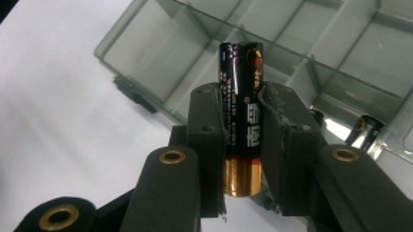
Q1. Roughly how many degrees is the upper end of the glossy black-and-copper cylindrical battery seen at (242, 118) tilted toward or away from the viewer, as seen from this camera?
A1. toward by 12 degrees

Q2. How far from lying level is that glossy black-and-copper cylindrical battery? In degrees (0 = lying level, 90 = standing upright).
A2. 31 degrees

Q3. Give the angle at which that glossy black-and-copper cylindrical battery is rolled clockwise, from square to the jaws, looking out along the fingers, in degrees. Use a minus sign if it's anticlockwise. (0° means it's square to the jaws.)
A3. -3

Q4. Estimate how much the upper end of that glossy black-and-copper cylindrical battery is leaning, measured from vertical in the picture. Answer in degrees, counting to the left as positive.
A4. 2

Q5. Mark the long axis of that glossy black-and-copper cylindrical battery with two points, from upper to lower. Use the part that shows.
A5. (240, 42) and (244, 195)

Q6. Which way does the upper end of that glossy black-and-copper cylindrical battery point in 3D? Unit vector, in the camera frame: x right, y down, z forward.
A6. [-0.05, -0.98, -0.18]

